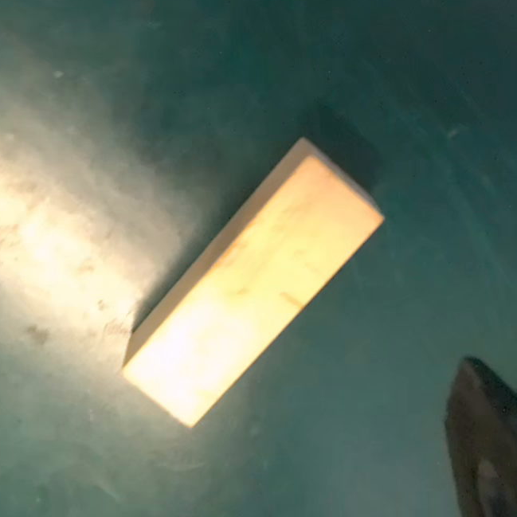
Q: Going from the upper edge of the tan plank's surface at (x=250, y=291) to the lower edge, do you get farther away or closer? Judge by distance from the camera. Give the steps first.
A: Normal (right, down, forward): x=0.07, y=0.46, z=-0.89
Result: farther away
